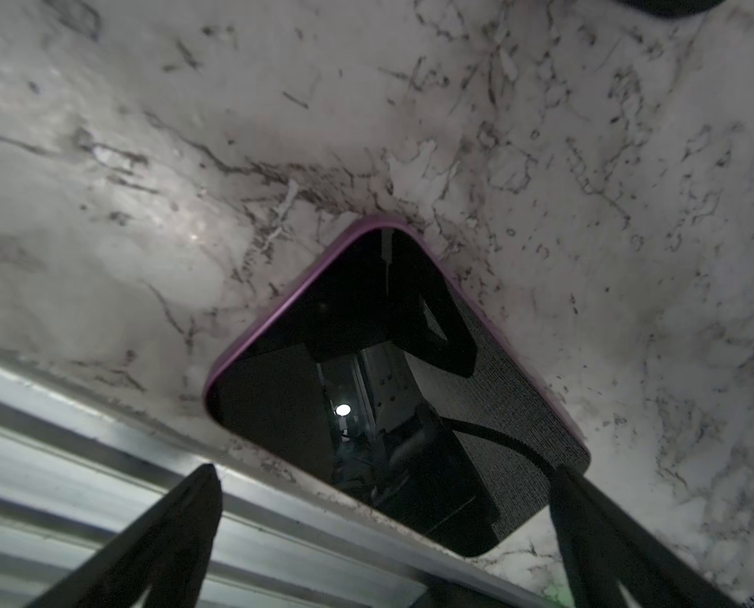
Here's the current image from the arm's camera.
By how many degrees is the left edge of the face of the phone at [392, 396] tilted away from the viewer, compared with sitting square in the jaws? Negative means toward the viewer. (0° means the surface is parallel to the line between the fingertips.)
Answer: -15
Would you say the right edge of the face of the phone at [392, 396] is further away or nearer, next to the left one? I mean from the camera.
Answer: Further away
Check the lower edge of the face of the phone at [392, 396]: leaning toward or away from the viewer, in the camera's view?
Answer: Away from the viewer
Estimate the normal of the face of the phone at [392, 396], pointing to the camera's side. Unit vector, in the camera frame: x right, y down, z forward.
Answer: (0.24, 0.45, -0.86)
